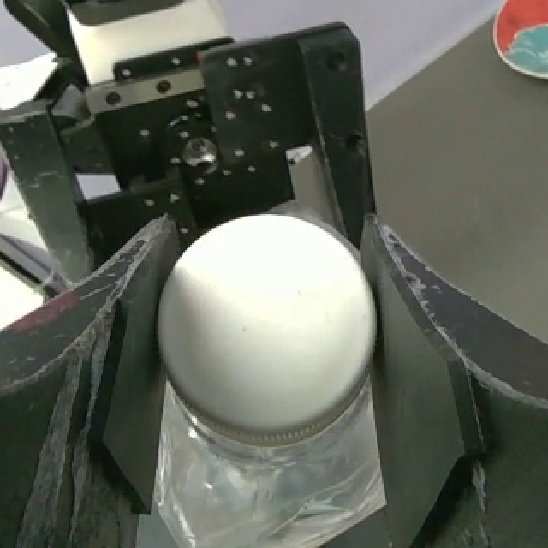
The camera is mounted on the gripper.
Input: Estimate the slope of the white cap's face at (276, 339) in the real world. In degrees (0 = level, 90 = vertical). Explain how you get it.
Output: Normal (right, down, forward): [-0.01, -0.15, -0.99]
Up: [-0.52, -0.51, -0.69]
Result: 40 degrees
